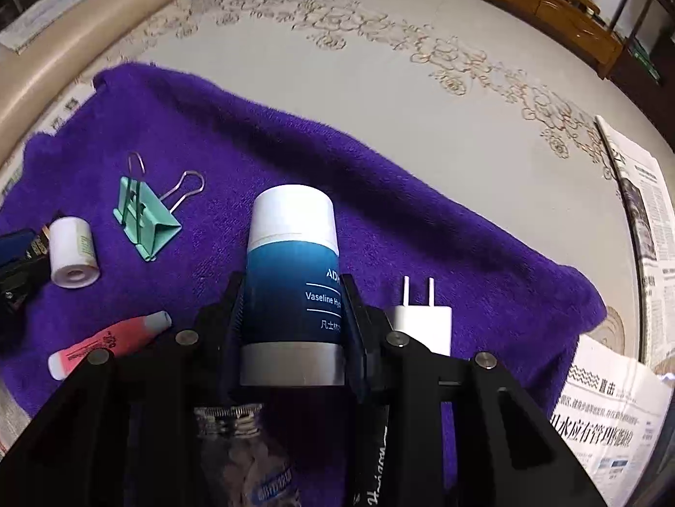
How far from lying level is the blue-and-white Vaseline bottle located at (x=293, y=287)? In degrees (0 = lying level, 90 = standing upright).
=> 6 deg
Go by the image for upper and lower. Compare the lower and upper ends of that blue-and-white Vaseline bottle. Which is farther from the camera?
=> the upper end
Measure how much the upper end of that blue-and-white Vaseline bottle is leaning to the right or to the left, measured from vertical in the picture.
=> 1 deg to the right
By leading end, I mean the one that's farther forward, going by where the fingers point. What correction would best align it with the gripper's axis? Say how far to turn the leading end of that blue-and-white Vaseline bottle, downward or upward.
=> turn it 43 deg downward
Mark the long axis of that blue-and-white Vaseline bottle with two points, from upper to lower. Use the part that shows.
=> (x=294, y=184) and (x=291, y=389)
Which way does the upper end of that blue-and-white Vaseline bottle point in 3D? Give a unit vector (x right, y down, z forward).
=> [-0.05, -0.92, 0.38]
